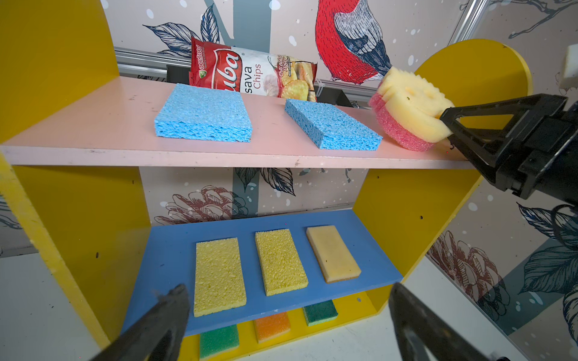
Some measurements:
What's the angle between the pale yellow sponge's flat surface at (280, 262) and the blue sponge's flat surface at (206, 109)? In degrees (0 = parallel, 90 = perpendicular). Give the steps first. Normal (right, down, forward): x=0.18, y=-0.82, z=-0.54
Other normal: x=0.20, y=-0.82, z=-0.54
Result: 1°
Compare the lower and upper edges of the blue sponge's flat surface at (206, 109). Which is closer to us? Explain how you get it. Normal (right, down, forward): x=0.20, y=-0.82, z=-0.54
Result: lower
